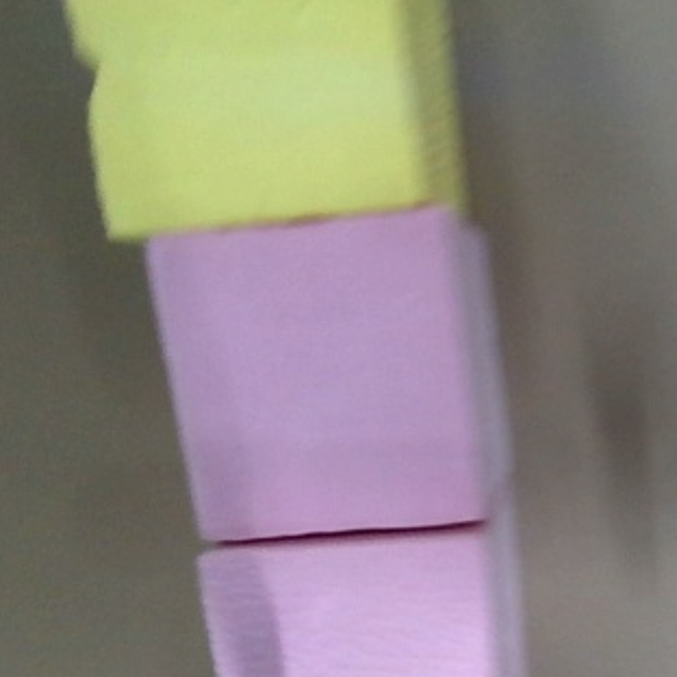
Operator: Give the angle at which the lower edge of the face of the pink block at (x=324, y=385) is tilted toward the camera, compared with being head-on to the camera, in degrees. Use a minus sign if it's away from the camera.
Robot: -7
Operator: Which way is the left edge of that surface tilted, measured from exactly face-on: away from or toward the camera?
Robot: away
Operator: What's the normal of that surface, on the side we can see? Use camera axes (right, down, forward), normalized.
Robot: [-0.32, 0.06, -0.95]
